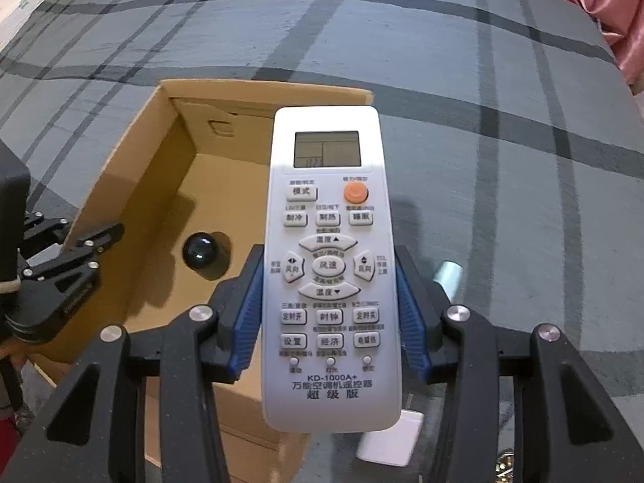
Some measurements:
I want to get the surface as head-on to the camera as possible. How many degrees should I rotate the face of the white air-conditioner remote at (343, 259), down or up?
turn it down by 12 degrees
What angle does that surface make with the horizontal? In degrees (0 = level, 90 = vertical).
6 degrees
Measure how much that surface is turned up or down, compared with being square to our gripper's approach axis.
up by 43 degrees
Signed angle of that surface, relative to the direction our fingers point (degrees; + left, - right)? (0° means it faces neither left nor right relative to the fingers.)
3
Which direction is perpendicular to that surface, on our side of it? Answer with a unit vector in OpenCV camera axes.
[-0.05, -0.27, -0.96]
